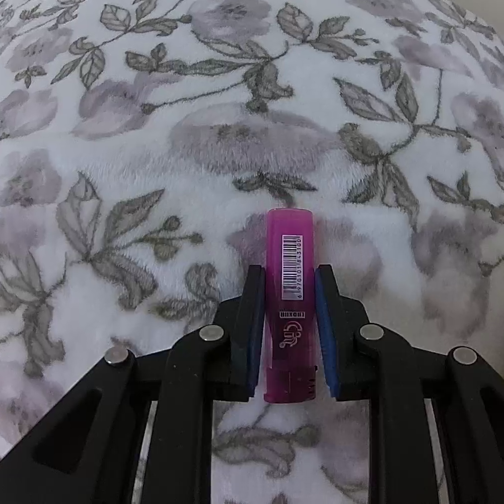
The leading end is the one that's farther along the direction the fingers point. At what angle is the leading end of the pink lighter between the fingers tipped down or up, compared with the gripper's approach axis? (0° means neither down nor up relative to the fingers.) up by 53 degrees
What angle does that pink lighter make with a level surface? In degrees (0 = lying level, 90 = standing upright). 2 degrees
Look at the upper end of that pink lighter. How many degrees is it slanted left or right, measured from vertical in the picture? right by 1 degree
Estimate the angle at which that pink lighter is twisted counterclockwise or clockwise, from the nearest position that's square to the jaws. clockwise by 1 degree
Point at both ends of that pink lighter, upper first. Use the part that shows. (x=291, y=208) and (x=289, y=403)
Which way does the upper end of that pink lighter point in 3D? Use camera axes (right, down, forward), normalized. x=0.04, y=-0.98, z=0.19
